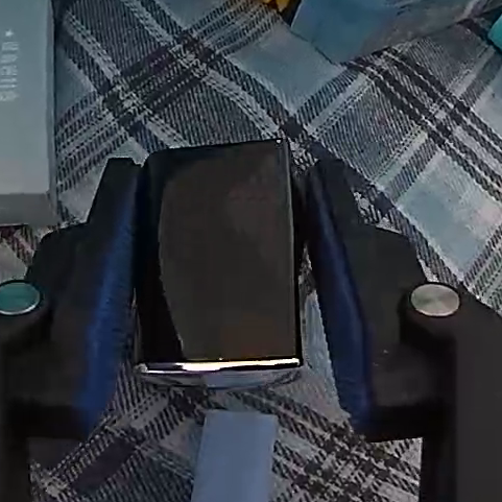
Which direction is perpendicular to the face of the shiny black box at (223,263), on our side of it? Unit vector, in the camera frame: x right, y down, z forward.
(-0.01, -0.32, -0.95)
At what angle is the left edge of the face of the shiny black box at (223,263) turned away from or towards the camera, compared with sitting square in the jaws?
away by 4°
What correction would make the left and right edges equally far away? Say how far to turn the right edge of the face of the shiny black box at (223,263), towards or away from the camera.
turn it away from the camera by 3°
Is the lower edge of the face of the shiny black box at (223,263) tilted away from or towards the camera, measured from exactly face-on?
towards
